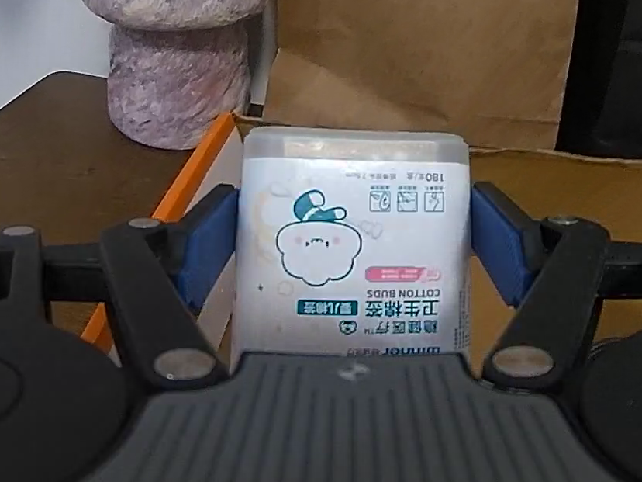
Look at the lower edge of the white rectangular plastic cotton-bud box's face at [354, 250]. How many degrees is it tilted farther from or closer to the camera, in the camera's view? 6° farther
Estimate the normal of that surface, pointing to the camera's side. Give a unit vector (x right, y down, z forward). [-0.02, 0.09, -1.00]
